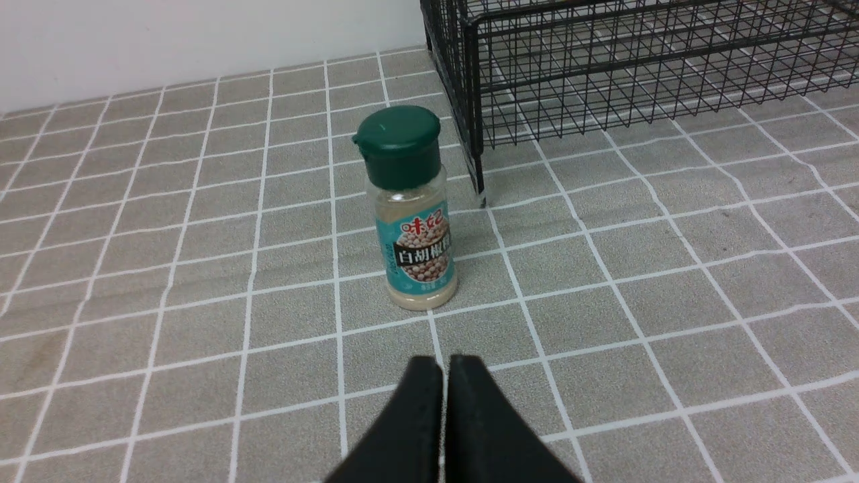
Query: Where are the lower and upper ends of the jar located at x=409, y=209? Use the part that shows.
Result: x=425, y=310 and x=394, y=106
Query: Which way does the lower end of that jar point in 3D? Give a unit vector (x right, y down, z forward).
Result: x=0.10, y=0.76, z=0.64
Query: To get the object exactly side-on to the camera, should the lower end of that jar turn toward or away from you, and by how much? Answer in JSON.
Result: {"turn": "toward", "degrees": 38}
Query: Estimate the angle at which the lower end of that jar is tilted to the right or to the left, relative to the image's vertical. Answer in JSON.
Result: {"direction": "right", "degrees": 9}
